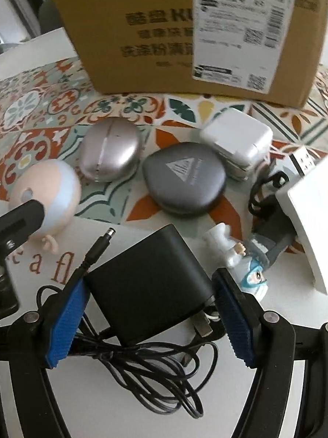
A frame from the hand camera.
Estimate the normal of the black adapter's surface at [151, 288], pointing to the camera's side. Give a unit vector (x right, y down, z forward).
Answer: (-0.07, -0.29, -0.95)
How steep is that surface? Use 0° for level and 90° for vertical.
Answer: 7 degrees.
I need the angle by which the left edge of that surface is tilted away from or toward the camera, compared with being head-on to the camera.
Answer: 7 degrees away.
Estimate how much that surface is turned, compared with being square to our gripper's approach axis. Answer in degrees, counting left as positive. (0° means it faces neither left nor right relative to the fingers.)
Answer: 9
